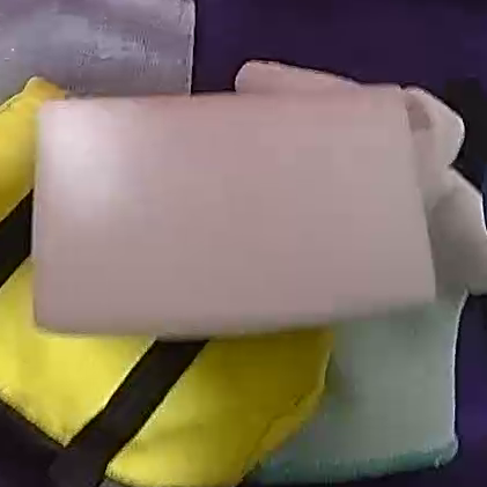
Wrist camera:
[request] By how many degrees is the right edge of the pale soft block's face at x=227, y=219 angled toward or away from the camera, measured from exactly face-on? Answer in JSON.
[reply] {"direction": "away", "degrees": 4}
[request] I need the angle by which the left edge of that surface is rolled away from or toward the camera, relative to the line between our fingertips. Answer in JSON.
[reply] {"direction": "toward", "degrees": 2}
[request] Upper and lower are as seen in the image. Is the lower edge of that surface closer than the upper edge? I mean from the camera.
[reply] Yes
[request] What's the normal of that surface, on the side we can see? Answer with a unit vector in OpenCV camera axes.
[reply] (0.09, -0.12, -0.99)
